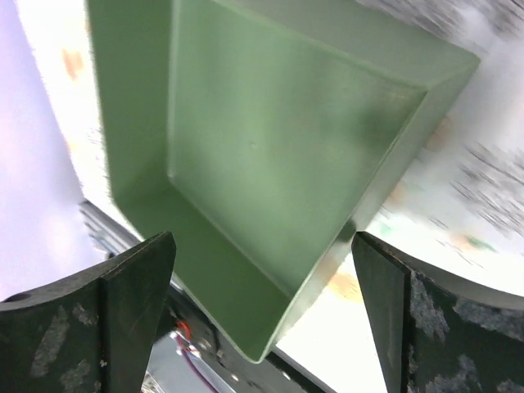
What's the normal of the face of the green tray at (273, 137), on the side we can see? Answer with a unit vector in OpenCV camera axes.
(-0.68, 0.35, -0.64)

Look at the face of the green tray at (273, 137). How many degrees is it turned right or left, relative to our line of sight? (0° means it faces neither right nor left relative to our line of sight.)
42 deg left.

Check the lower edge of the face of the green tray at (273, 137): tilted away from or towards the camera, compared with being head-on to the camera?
Away.

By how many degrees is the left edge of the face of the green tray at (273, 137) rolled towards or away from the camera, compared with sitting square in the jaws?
43 deg away.

